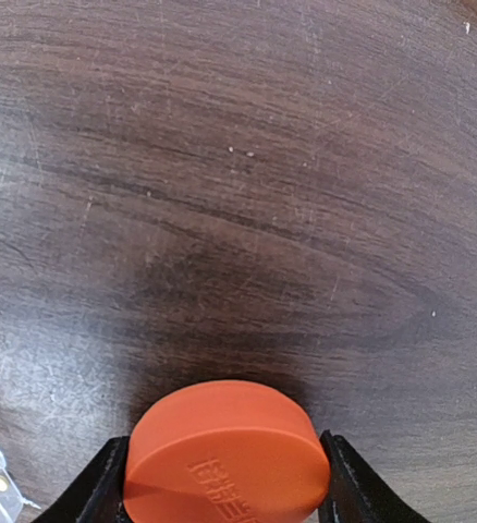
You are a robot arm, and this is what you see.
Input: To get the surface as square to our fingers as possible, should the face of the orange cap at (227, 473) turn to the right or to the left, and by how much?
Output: turn it 5 degrees to the left
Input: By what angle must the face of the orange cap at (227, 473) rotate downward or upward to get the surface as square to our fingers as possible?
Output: turn it 14 degrees downward
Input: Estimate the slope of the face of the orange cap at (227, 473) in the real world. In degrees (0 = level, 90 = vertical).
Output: 5 degrees
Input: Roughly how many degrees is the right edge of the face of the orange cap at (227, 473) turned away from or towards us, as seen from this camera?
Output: 7 degrees away from us
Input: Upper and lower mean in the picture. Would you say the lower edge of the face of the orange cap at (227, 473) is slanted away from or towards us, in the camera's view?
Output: away from us
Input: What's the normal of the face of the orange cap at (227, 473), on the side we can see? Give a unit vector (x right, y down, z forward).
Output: [0.13, 0.16, -0.98]
